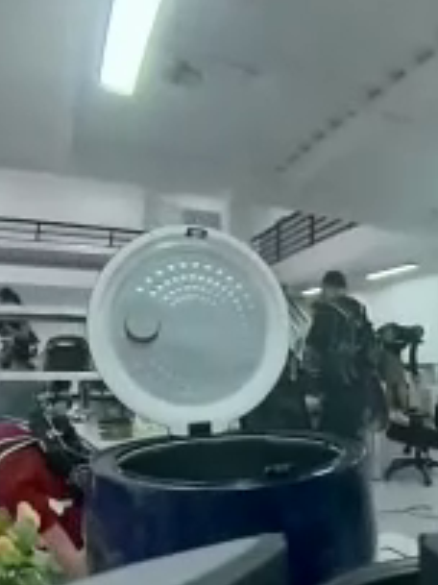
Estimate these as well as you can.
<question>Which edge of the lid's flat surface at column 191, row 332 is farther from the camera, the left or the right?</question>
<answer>Right</answer>
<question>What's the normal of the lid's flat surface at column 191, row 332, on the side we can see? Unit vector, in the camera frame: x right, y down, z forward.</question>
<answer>[0.32, -0.17, -0.93]</answer>
